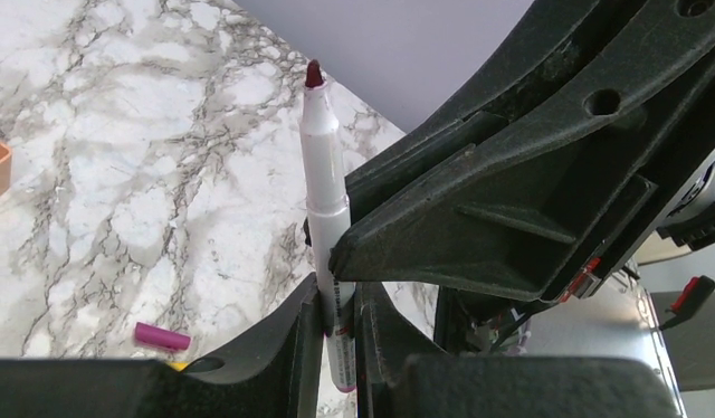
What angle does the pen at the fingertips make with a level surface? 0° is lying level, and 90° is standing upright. 51 deg
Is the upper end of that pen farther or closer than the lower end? closer
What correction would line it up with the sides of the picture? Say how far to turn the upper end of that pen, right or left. turn it 5 deg right
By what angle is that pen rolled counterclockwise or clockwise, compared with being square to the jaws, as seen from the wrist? 2 deg counterclockwise
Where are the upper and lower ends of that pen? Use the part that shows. (312, 60) and (342, 392)
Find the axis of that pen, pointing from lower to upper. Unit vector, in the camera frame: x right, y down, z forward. [-0.03, -0.82, -0.57]
